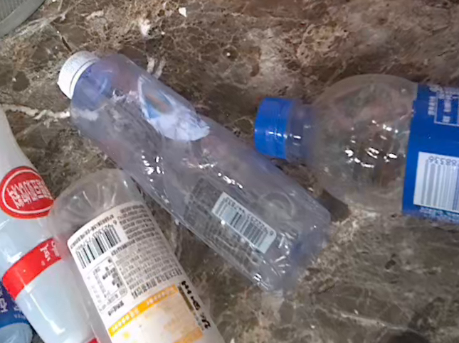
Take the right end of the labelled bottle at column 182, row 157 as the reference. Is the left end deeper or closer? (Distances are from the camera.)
deeper
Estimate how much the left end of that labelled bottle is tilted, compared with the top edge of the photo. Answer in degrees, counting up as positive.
39
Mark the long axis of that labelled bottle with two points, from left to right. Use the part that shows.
column 64, row 62 and column 312, row 262
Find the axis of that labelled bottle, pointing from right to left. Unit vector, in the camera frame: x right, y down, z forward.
[-0.76, -0.55, 0.34]
